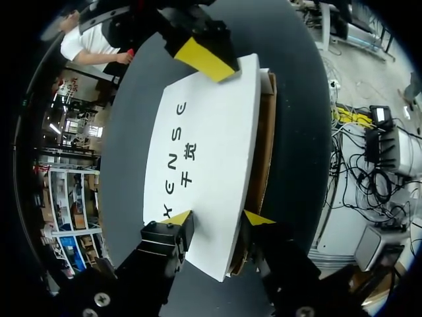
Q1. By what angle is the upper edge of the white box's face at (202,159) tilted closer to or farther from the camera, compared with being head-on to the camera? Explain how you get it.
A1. Normal (right, down, forward): x=-0.60, y=-0.09, z=-0.79
Result: 6 degrees farther

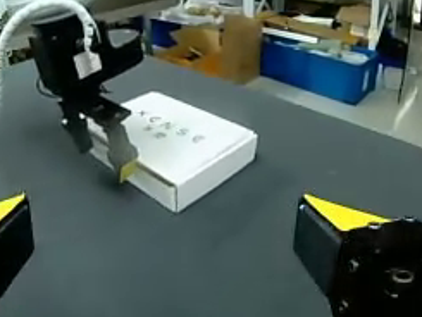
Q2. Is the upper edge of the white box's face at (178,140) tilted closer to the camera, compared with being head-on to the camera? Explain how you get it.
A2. Normal (right, down, forward): x=-0.03, y=-0.82, z=-0.57
Result: no

